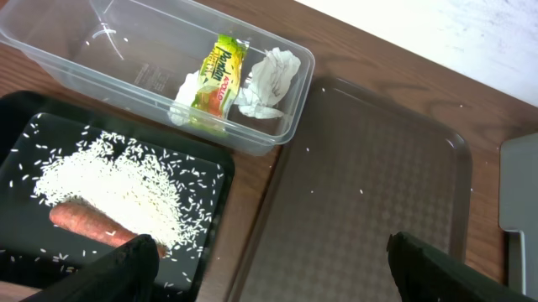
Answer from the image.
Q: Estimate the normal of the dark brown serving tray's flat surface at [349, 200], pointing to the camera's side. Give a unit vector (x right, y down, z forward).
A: (0.20, -0.29, -0.94)
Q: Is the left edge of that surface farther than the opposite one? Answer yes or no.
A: No.
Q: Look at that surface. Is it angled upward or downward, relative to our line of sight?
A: Upward.
